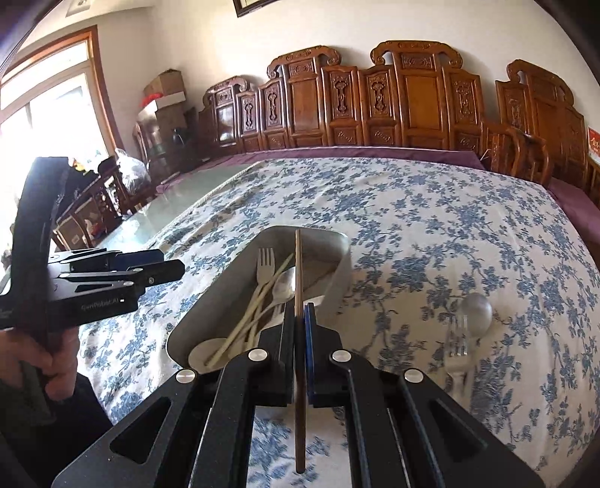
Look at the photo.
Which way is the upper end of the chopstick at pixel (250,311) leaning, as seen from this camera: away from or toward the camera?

Away from the camera.

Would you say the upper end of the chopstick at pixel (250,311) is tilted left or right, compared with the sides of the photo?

Right.

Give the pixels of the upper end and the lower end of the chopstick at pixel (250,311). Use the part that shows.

(292,253) and (209,368)

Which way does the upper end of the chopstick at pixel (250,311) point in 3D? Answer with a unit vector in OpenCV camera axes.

[0.40, -0.54, 0.75]

